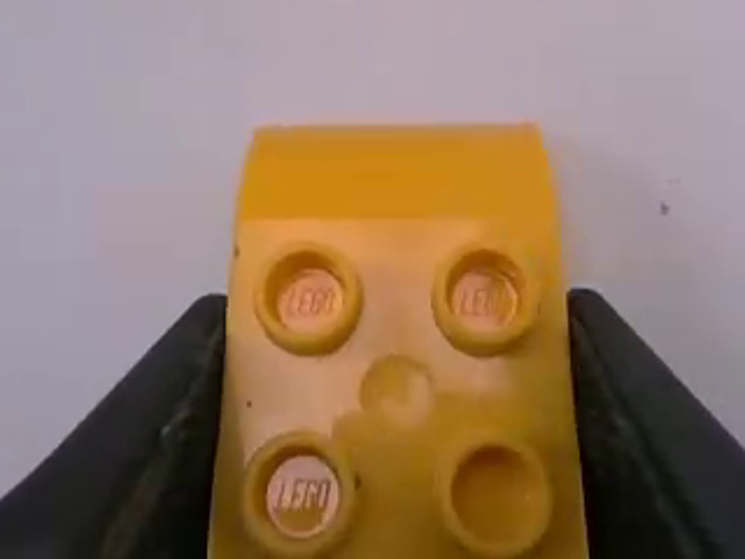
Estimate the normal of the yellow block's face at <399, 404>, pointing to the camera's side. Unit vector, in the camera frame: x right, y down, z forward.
[-0.06, -0.12, -0.99]
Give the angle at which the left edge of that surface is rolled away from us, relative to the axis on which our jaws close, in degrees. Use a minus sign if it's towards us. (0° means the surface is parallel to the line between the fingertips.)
1
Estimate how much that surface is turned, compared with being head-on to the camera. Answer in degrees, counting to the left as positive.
2
